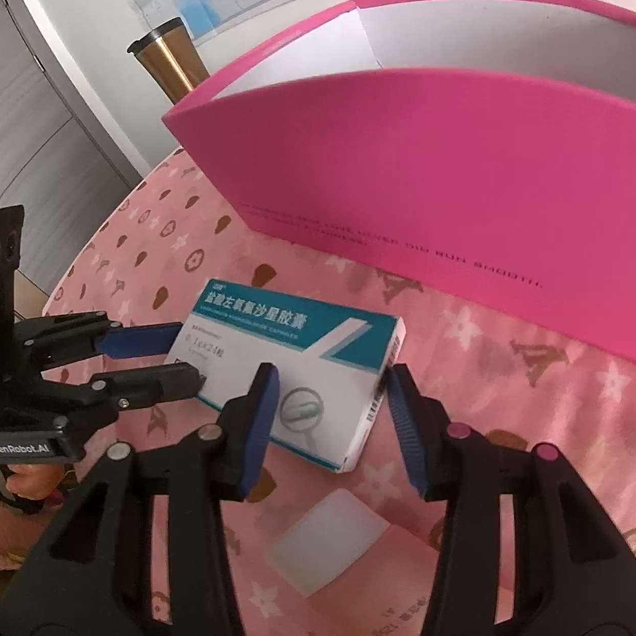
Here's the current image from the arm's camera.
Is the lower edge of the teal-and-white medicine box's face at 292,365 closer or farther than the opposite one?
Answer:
Closer.
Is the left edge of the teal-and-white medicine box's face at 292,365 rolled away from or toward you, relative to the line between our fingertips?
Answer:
Away.
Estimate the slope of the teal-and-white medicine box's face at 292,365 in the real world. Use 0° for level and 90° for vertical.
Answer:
7°.
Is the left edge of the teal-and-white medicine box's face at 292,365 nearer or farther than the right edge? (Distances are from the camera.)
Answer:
Farther.
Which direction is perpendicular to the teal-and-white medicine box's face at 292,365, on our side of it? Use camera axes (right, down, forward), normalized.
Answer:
[-0.39, -0.37, -0.84]
